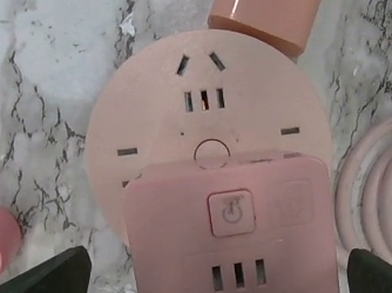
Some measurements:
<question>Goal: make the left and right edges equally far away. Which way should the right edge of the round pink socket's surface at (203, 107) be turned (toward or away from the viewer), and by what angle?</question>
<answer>Turn it toward the viewer by 2 degrees</answer>
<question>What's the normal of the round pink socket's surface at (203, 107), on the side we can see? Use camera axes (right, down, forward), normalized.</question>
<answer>[0.02, 0.02, -1.00]</answer>
